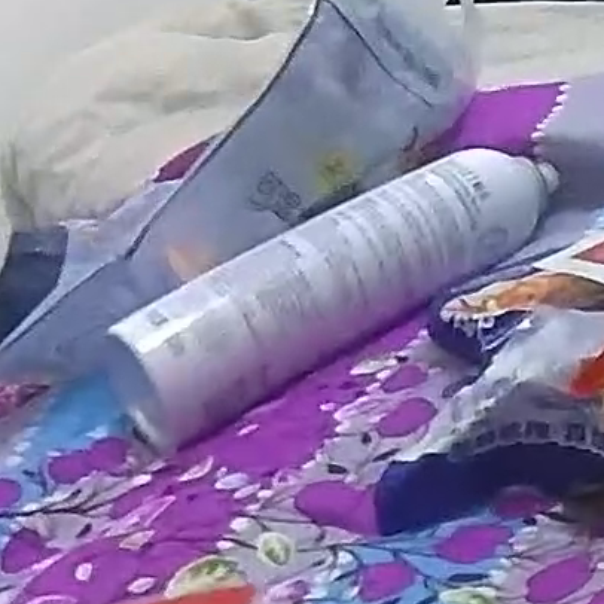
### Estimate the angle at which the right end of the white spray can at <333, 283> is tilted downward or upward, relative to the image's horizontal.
up by 29°

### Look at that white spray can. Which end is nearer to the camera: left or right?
left

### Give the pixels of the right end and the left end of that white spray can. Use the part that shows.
<553, 172> and <123, 410>

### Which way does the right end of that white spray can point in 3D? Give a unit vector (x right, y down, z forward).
[0.80, -0.42, 0.43]

